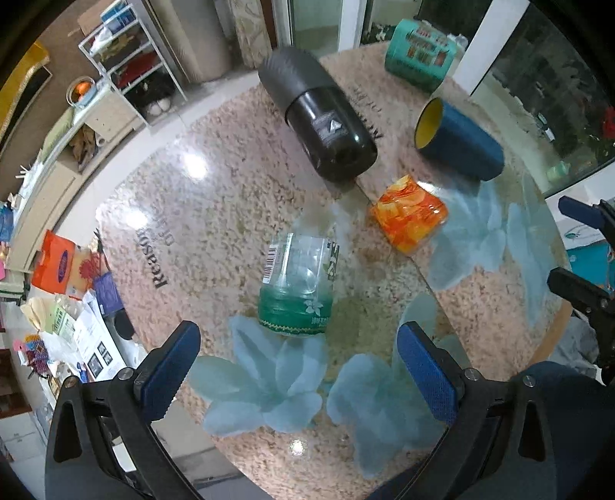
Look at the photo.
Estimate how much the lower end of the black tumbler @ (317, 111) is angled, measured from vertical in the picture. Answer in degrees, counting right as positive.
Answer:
34
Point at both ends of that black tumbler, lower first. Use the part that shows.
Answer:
(357, 176) and (272, 51)
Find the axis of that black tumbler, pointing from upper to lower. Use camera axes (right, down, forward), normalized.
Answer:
(0.43, 0.90, -0.05)
